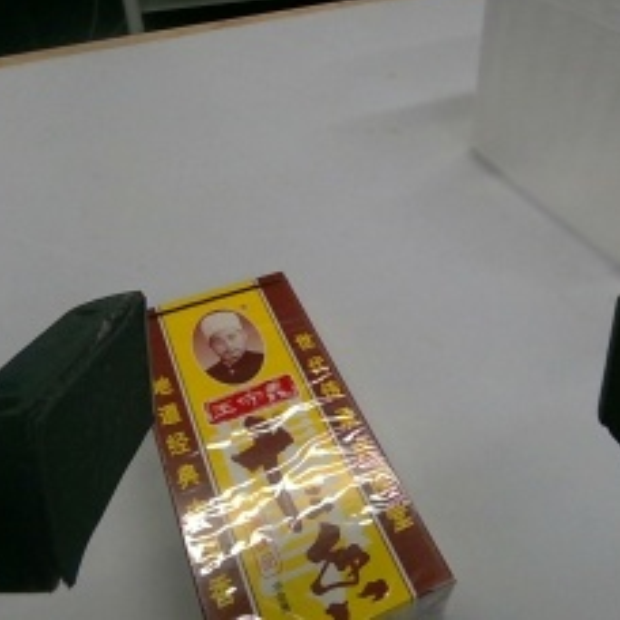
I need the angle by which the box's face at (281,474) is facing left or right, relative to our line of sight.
Left by 4 degrees.
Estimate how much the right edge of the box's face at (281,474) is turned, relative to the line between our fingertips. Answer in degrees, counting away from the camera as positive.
-1
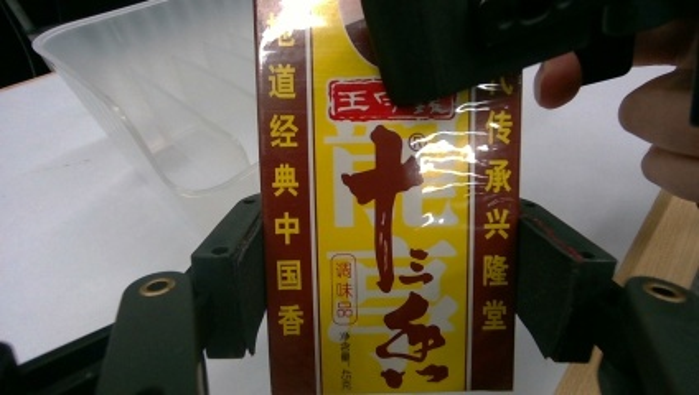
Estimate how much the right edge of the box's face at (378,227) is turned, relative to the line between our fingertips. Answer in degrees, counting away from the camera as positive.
-1
